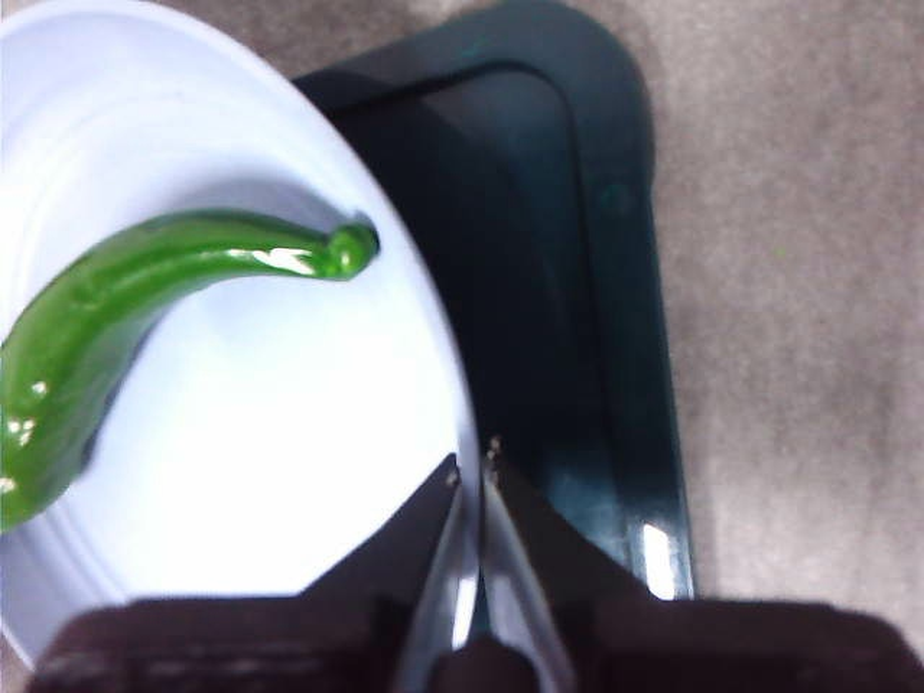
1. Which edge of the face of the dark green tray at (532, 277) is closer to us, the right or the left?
the right edge
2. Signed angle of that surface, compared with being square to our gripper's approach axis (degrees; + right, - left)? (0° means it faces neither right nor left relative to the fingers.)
-28
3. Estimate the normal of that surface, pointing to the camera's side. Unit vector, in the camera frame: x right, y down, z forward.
(-0.48, 0.17, -0.86)
